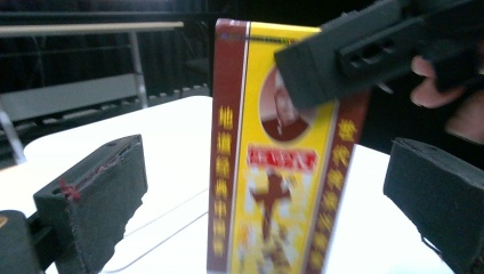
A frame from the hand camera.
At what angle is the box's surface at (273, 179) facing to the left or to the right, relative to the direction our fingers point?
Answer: 8 degrees to the left
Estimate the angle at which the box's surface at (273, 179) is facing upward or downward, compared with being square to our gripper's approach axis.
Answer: 1 degree downward
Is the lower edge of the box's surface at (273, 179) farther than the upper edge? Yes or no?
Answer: Yes
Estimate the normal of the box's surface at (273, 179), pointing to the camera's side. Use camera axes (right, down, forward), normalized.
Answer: [-0.14, 0.32, -0.94]
